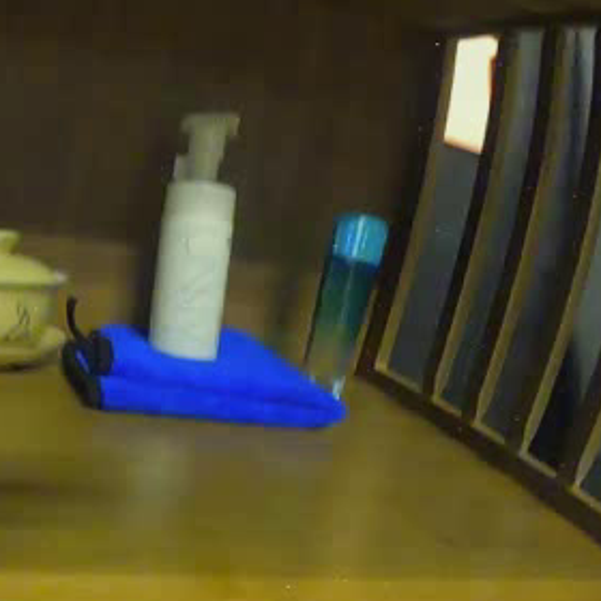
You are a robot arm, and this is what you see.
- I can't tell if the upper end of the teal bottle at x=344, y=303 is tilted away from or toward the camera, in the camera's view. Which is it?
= Toward.
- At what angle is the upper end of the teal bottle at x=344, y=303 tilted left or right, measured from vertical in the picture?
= 14 degrees right.
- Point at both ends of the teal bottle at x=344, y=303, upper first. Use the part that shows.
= x=365, y=212 and x=320, y=394
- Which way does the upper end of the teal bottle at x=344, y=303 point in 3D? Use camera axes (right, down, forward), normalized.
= [0.20, -0.96, -0.20]
